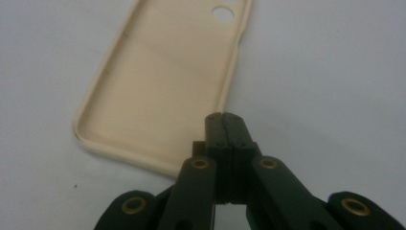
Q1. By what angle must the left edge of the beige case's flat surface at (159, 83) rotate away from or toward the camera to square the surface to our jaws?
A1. turn it away from the camera by 3 degrees

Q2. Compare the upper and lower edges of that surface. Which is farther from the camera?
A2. upper

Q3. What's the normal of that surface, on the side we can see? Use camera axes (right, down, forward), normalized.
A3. x=0.06, y=-0.35, z=-0.93

